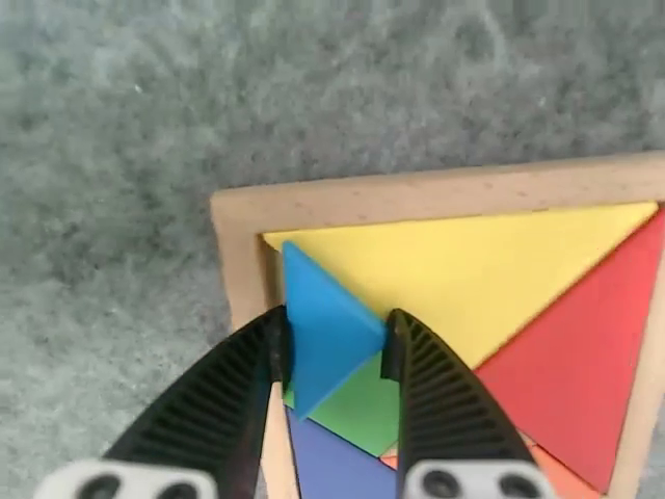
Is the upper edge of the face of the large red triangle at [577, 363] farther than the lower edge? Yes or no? No
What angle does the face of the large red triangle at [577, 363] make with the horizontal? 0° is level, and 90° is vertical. 1 degree
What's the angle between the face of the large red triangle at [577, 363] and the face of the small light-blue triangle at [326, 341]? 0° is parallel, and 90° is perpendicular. 8 degrees
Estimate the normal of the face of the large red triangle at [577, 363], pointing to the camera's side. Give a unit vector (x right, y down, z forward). (0.00, 0.40, -0.92)
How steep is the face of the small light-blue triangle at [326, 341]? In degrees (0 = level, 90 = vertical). 9 degrees
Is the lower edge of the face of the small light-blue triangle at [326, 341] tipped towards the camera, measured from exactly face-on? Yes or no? No
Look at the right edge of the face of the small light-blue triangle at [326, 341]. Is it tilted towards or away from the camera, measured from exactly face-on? Towards
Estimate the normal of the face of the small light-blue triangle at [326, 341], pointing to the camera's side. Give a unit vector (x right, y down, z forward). (-0.12, 0.33, -0.94)
